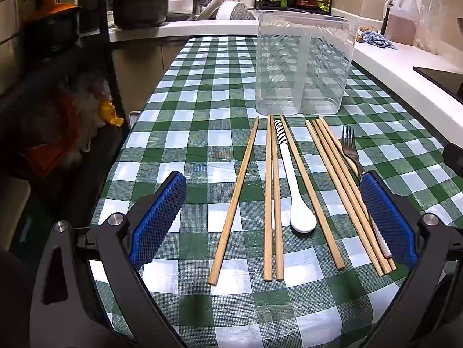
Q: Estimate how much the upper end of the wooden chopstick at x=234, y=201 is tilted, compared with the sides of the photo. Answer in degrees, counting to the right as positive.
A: 15
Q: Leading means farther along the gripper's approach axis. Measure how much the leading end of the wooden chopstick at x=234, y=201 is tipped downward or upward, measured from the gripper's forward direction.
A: 15 degrees up
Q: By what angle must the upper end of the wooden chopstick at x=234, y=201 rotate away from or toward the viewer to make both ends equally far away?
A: turn it 41 degrees toward the viewer
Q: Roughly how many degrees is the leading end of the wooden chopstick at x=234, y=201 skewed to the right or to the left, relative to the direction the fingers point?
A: 6 degrees right
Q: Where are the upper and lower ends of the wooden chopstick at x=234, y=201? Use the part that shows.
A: x=258, y=117 and x=212, y=284
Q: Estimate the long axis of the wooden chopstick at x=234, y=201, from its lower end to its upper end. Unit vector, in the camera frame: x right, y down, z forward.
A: [0.24, -0.72, 0.65]
